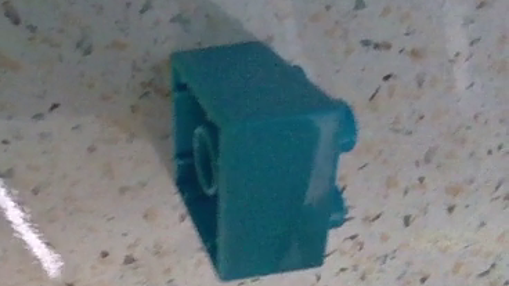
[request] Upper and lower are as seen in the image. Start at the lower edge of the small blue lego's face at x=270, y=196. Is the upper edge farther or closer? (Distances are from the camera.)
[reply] Closer.
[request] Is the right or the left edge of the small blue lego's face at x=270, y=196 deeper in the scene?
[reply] The right edge.
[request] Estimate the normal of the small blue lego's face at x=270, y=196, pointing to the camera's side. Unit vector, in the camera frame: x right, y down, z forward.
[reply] (0.30, 0.51, -0.80)
